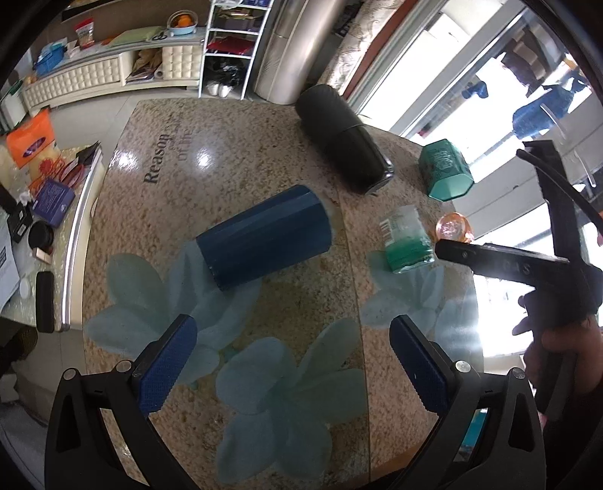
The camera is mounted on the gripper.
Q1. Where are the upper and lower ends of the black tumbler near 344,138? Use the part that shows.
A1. 306,90 and 378,190

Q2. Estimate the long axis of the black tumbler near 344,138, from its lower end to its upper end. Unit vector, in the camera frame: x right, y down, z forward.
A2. (-0.50, -0.87, 0.02)

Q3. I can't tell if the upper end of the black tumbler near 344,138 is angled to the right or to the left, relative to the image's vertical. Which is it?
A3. Left.

